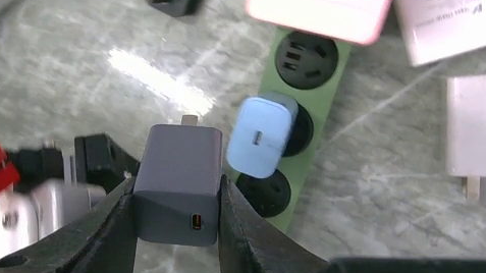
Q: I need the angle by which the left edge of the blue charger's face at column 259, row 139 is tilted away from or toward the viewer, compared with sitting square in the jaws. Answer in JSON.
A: {"direction": "away", "degrees": 23}
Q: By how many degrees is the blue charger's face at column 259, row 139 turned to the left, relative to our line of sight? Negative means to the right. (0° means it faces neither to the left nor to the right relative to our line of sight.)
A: 14
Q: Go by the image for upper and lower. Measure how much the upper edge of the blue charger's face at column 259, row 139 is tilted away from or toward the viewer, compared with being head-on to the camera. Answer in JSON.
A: {"direction": "toward", "degrees": 10}
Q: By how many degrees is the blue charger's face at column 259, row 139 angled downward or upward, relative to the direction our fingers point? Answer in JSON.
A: {"direction": "up", "degrees": 40}
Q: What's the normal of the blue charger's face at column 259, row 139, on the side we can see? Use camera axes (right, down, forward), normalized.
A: x=-0.28, y=0.16, z=-0.95
